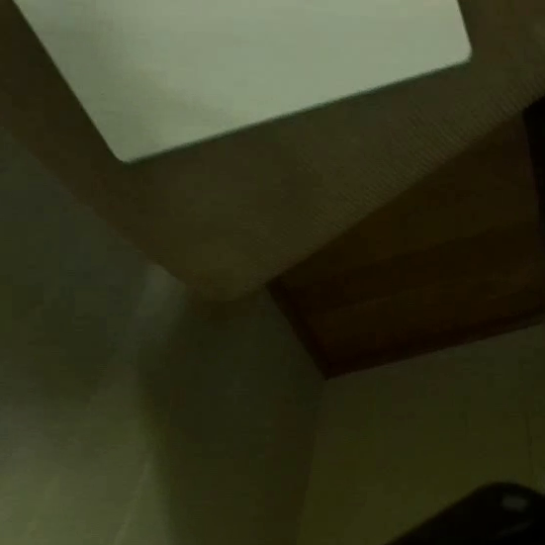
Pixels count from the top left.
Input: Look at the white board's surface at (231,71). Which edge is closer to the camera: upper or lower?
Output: Upper
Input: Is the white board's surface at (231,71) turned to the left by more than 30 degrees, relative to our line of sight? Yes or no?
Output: No
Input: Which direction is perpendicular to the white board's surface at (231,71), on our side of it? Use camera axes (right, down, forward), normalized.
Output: x=-0.21, y=0.57, z=-0.80
